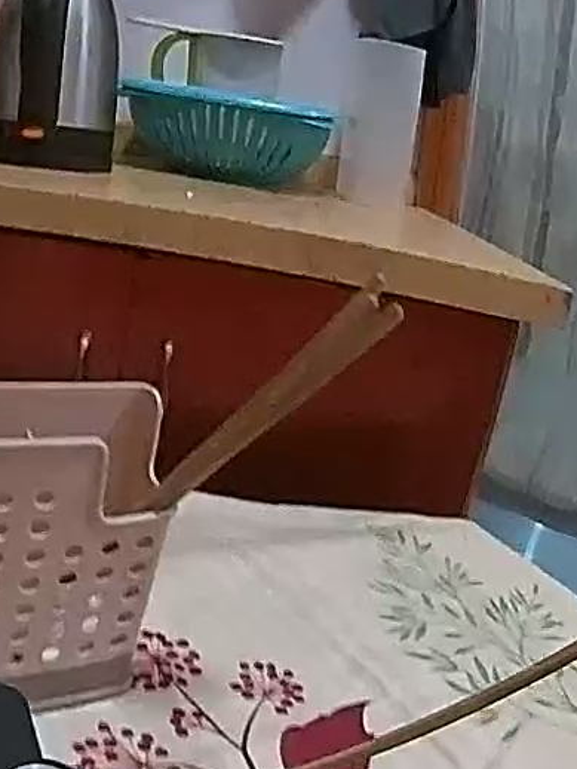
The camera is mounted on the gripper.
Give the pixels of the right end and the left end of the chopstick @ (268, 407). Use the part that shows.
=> (392, 295) and (139, 514)
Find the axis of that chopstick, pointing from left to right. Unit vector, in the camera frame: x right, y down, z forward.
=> (0.74, -0.62, -0.26)
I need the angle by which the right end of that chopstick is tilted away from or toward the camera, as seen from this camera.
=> 18° toward
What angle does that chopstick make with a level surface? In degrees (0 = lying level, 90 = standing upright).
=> 55°
